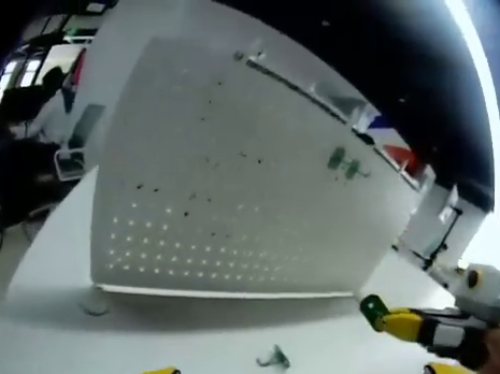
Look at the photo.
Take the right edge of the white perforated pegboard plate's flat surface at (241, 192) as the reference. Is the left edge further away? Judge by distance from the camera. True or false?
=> False.
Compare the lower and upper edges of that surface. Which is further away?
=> Lower.
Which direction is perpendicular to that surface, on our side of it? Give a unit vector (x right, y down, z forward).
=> x=0.34, y=0.33, z=-0.88
